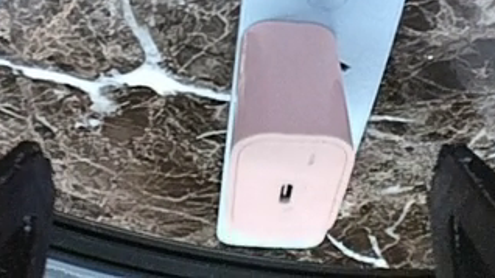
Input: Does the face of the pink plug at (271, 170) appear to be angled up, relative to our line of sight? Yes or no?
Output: No.
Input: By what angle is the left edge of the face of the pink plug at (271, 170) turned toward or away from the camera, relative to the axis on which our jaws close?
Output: Away by 1 deg.
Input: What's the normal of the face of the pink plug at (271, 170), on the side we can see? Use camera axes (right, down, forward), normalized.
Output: [-0.02, 0.73, -0.68]
